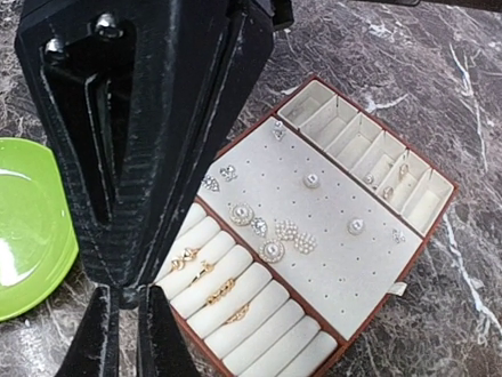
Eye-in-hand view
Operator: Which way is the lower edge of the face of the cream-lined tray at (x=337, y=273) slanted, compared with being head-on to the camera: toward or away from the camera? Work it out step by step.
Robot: Normal (right, down, forward): (0.13, -0.48, -0.87)
Result: toward
